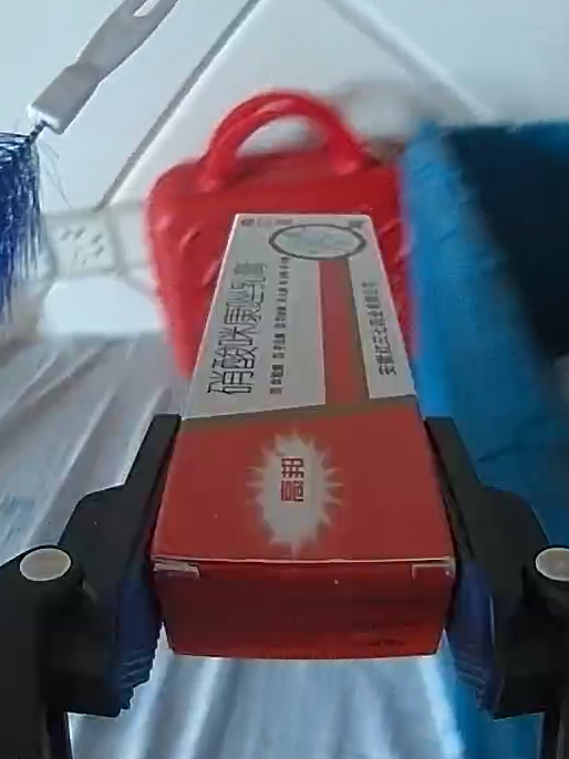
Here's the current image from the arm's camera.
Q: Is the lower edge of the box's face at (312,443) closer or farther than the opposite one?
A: closer
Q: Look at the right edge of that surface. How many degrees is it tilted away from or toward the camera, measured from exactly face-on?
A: 0 degrees
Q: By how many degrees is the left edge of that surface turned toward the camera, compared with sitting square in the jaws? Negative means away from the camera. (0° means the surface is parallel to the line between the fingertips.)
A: -1
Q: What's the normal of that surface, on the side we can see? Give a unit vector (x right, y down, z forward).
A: x=-0.03, y=-0.81, z=-0.58
